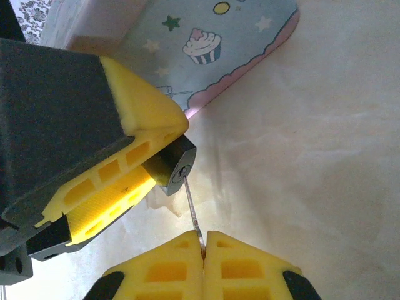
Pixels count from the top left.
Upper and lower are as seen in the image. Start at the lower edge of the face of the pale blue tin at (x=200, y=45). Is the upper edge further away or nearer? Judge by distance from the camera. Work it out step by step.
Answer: Normal (right, down, forward): (0.26, 0.88, -0.40)
Result: Nearer
